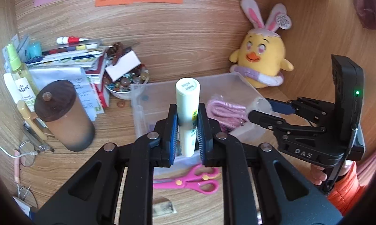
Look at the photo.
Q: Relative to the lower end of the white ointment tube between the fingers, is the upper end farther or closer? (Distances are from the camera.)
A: Closer.
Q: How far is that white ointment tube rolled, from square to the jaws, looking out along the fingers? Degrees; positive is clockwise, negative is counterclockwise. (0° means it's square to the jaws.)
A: -1
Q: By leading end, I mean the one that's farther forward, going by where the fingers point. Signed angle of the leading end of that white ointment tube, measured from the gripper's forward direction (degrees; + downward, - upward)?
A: 74
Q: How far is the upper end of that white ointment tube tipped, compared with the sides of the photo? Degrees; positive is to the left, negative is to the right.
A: 1
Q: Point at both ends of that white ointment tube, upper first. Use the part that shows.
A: (187,77) and (188,156)
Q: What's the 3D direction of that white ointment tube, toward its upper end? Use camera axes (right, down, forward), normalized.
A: [-0.01, -0.67, -0.74]
